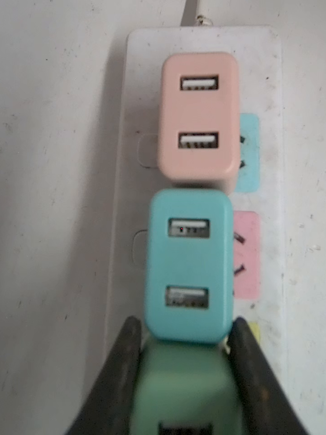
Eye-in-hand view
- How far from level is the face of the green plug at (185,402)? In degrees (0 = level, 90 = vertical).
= 2 deg.
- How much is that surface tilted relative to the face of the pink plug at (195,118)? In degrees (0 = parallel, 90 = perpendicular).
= 7 deg.
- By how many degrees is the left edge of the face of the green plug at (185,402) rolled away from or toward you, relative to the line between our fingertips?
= Away by 5 deg.
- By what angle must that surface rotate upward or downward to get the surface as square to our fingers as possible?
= Turn it down by 37 deg.
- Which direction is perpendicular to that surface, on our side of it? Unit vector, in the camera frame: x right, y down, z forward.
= x=-0.14, y=0.01, z=-0.99
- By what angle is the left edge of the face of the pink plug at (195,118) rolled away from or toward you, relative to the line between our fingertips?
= Away by 6 deg.
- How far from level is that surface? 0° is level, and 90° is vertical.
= 6 deg.
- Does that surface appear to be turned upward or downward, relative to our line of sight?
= Up.
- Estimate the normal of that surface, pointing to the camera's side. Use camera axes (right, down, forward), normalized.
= x=-0.17, y=-0.11, z=-0.98
